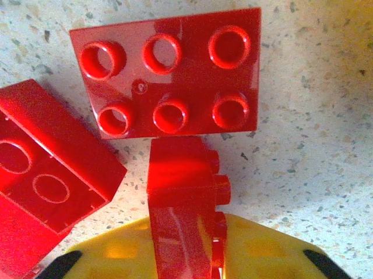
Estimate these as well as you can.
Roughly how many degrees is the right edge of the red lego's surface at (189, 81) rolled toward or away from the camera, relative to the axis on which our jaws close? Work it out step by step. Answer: Normal (right, down, forward): (-0.11, 0.43, -0.90)
Line between the fingertips: (1.00, -0.01, -0.01)
Result: 6 degrees toward
